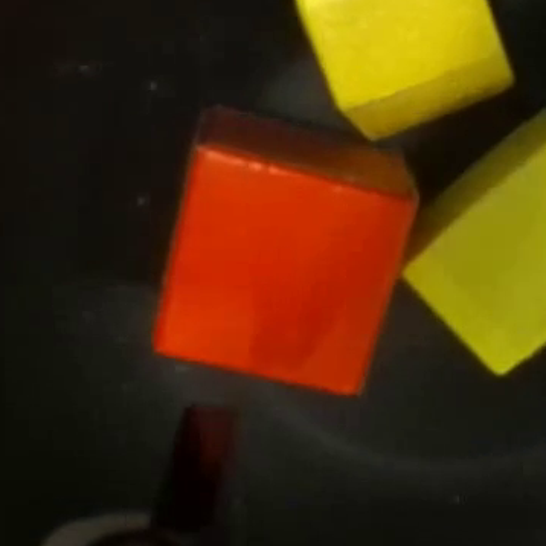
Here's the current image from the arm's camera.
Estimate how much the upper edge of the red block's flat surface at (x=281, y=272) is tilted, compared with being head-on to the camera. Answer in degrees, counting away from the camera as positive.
-23

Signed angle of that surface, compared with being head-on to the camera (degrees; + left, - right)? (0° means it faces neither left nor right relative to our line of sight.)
1

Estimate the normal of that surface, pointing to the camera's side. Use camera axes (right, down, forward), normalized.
[-0.02, 0.39, -0.92]

